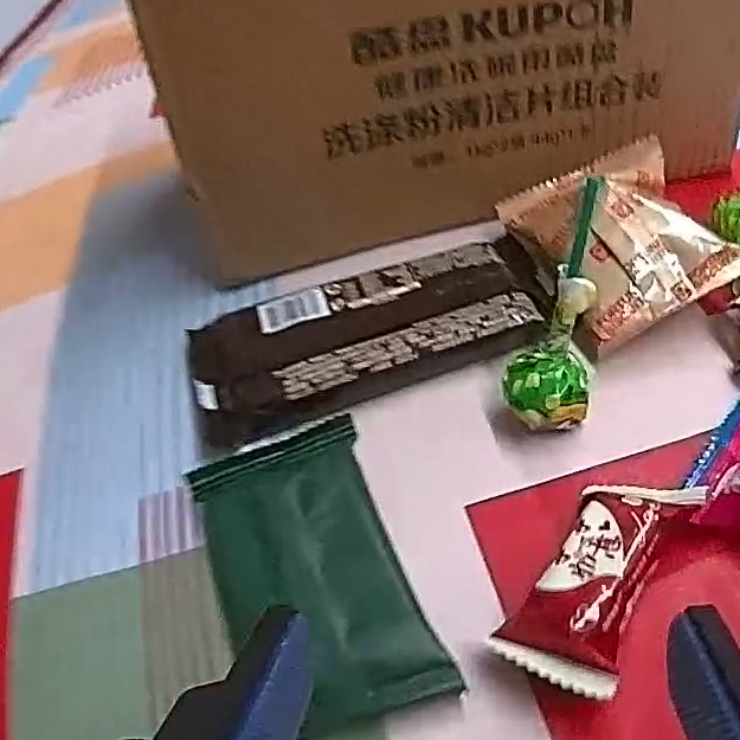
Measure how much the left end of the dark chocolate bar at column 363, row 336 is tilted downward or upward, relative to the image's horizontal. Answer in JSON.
{"direction": "down", "degrees": 18}
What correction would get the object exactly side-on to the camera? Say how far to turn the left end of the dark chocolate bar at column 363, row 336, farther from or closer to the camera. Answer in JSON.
{"turn": "farther", "degrees": 4}
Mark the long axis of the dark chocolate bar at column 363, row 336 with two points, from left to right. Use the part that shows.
column 189, row 395 and column 539, row 282
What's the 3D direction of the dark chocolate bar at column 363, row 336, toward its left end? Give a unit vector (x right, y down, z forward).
[-0.95, 0.31, -0.06]
